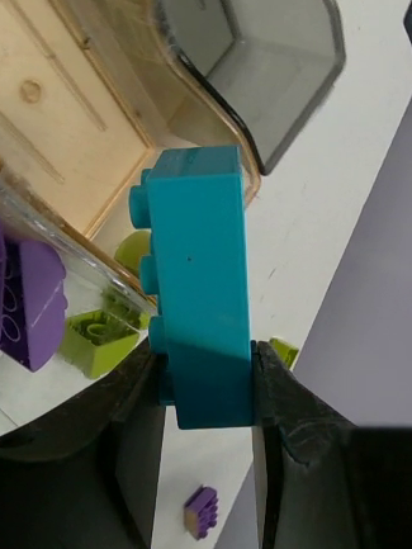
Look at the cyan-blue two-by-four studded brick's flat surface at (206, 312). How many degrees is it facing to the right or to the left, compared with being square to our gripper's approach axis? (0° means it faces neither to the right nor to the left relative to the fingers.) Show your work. Normal (right, down, forward): [-0.01, 0.40, -0.91]
Fingers: [0.04, -0.75, 0.66]
Result: 3 degrees right.
